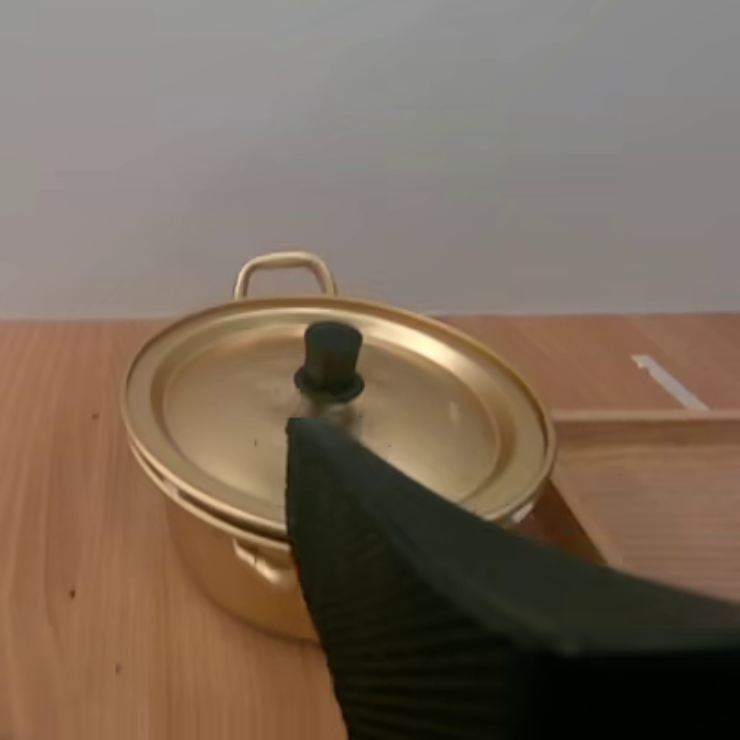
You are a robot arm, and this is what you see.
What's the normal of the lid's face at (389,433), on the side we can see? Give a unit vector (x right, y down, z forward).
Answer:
x=0.13, y=-0.85, z=-0.51
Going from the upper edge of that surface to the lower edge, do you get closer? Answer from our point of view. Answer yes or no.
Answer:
Yes.
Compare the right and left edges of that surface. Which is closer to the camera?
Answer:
Left.
